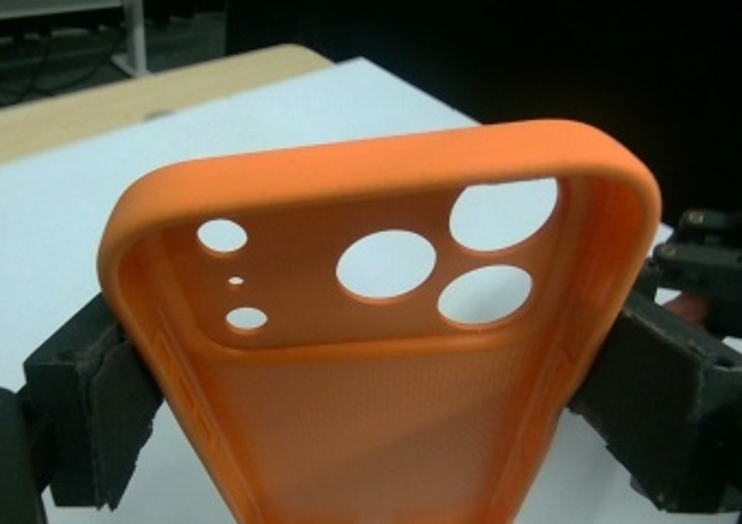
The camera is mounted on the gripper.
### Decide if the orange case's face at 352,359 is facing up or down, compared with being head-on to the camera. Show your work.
Normal (right, down, forward): x=0.10, y=0.58, z=-0.81
Result: Down.

